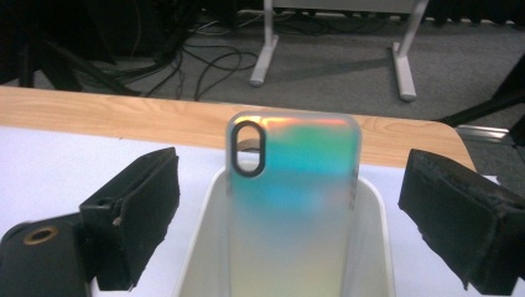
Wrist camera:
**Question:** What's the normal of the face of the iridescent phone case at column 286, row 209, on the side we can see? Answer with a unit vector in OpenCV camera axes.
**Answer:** (-0.08, 0.19, -0.98)

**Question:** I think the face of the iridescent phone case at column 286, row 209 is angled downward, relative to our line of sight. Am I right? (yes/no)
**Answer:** yes

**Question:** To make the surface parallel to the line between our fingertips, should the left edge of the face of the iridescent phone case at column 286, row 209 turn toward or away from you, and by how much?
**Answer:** turn it toward me by 5 deg

